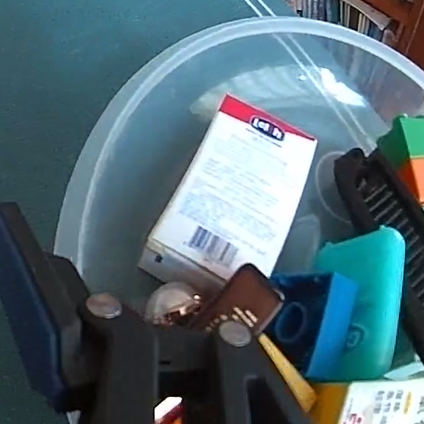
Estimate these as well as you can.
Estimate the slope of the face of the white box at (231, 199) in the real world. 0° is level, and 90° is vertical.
3 degrees.
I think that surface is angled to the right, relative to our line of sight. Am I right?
Yep.
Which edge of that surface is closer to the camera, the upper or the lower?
The lower edge.
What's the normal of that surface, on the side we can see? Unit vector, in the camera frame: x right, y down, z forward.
(0.28, -0.46, -0.84)
